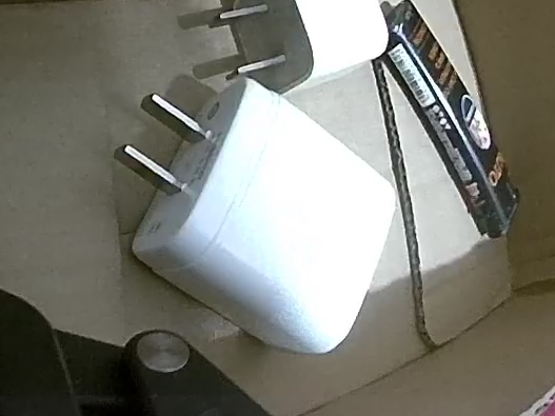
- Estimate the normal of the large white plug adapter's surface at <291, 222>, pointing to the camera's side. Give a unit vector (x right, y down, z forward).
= [0.57, -0.11, -0.81]
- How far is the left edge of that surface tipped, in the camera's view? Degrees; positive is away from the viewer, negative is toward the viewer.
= -36
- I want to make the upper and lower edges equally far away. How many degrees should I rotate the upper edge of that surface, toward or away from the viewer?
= Turn it 7° toward the viewer
